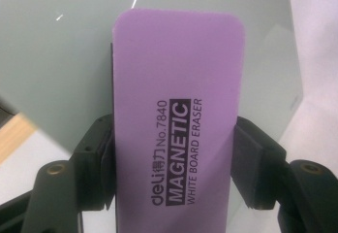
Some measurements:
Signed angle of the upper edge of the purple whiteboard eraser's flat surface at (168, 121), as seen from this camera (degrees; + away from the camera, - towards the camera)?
-6
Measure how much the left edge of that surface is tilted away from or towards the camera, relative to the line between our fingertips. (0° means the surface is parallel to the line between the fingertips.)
towards the camera by 5°
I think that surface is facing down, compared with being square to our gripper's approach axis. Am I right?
no
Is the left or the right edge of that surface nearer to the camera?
the left edge
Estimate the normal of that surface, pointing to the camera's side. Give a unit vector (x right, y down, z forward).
[0.18, 0.08, -0.98]
